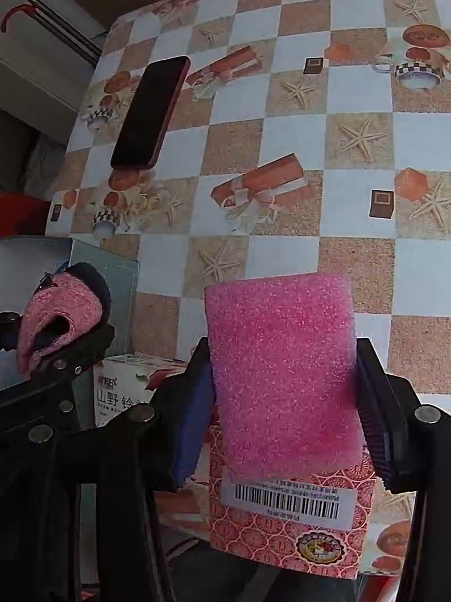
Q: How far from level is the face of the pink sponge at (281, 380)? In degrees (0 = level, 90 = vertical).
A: 19°
